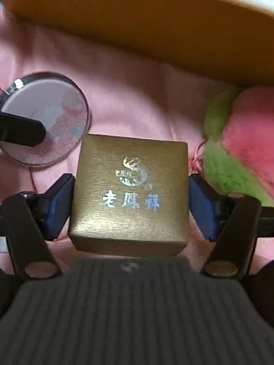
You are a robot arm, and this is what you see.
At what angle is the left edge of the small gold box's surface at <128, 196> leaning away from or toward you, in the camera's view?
Toward by 1°
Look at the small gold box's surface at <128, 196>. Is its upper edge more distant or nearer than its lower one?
More distant
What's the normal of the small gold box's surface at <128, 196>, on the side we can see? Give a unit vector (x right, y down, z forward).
x=0.04, y=-0.37, z=-0.93
